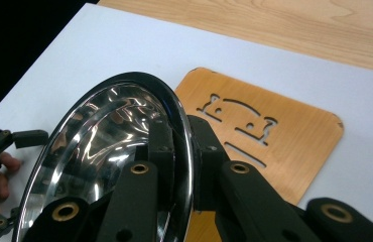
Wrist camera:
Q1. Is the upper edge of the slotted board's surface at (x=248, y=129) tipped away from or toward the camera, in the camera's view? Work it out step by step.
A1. Normal (right, down, forward): x=-0.35, y=-0.42, z=-0.84
Result: Away from the camera.

